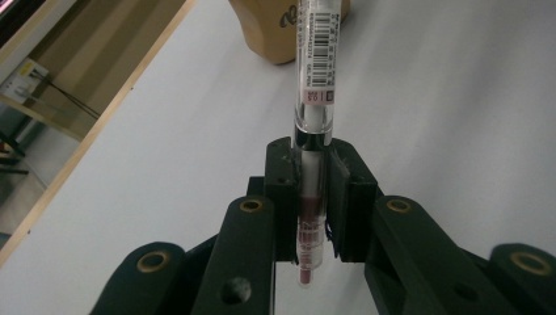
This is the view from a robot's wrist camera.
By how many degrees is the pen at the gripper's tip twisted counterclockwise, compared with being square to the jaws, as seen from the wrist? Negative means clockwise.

0

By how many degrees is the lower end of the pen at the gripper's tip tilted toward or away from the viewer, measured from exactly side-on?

22° away from the viewer.

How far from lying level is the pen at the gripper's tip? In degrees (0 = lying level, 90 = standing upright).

44°.

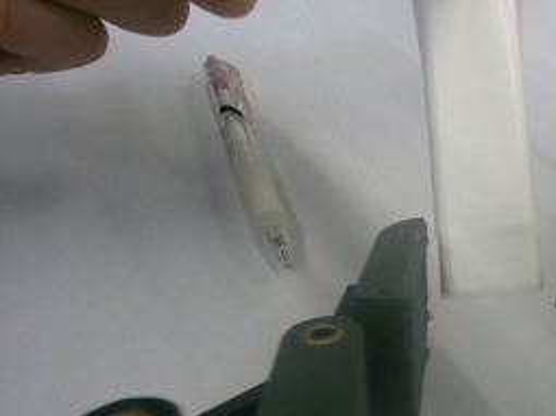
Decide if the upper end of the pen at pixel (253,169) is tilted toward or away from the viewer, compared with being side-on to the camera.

Away from the viewer.

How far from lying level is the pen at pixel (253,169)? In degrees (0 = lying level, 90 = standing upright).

1°.

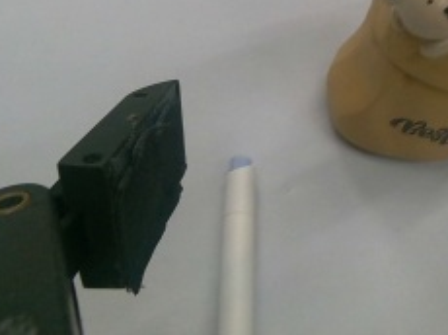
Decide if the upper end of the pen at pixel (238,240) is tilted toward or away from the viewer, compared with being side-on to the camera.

Away from the viewer.

